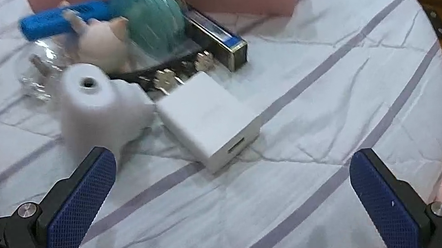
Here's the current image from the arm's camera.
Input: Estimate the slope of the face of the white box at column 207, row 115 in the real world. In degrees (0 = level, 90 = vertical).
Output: 1 degree
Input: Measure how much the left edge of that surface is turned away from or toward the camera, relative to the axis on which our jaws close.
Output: 2 degrees away
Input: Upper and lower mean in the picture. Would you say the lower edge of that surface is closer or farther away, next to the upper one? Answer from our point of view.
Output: closer
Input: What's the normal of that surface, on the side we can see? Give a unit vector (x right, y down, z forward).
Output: (-0.06, -0.49, -0.87)
